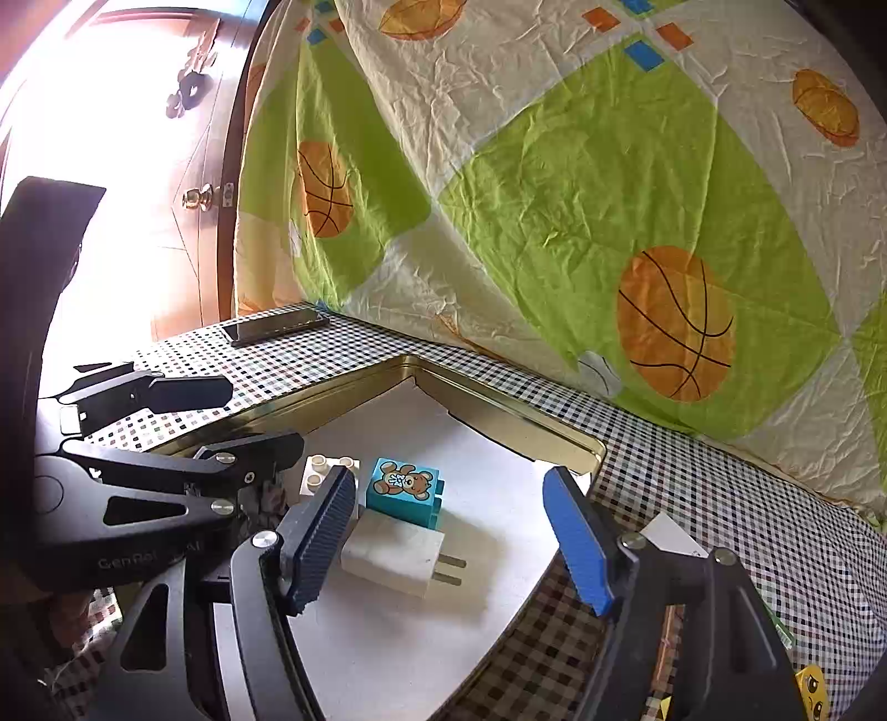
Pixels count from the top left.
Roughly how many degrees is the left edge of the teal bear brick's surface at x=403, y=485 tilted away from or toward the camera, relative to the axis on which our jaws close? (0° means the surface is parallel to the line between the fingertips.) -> Toward by 10 degrees.
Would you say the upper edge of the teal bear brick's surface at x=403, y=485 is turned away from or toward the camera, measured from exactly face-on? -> Away.
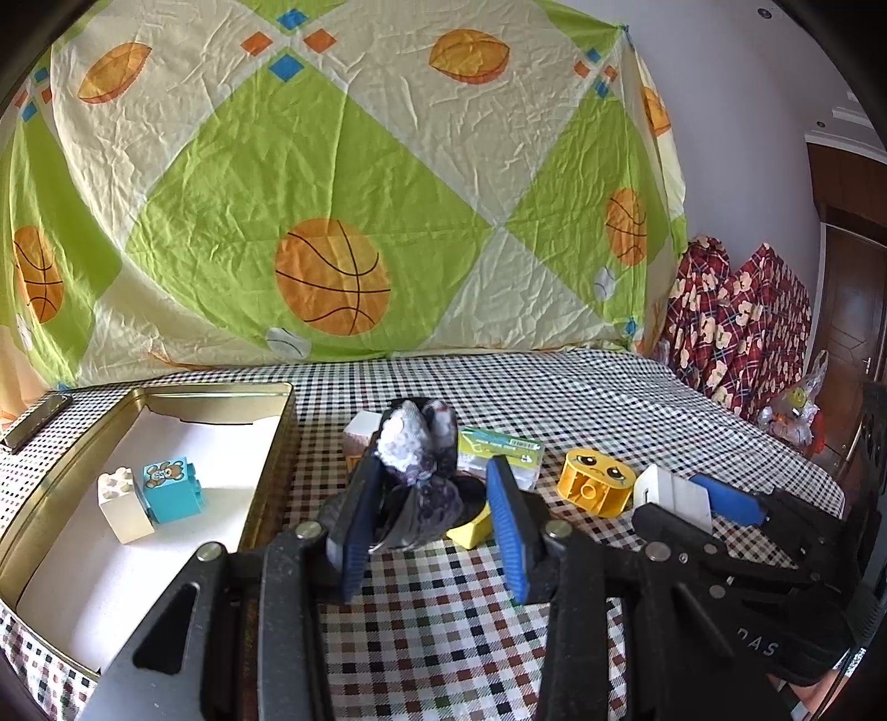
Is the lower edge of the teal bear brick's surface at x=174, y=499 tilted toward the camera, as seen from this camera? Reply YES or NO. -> NO
